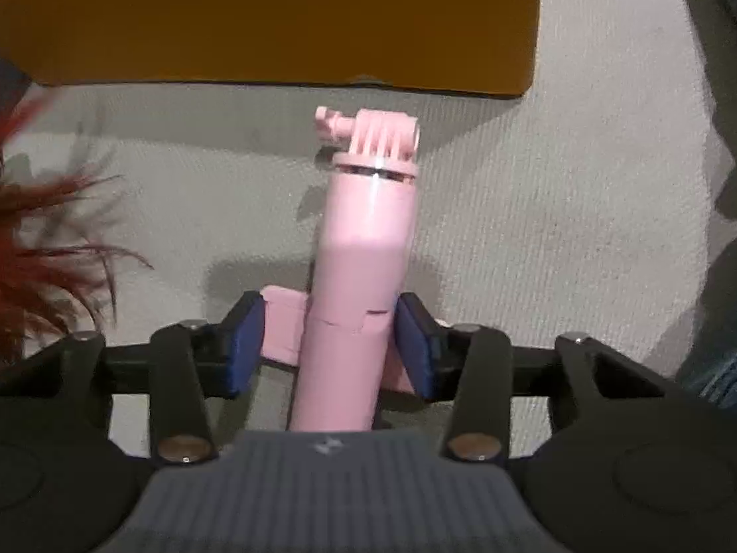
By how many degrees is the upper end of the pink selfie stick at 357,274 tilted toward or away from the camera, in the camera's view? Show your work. Ends: upper 386,110; lower 325,437
Axis, lower to upper (right, down, forward): (0.18, -0.98, -0.10)
Result: 7 deg toward
